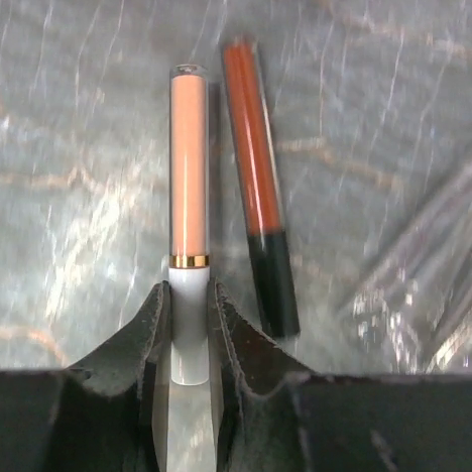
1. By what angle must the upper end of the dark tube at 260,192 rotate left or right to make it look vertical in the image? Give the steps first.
Ends: upper 238,37; lower 280,337
Result: Turn it right by 8°
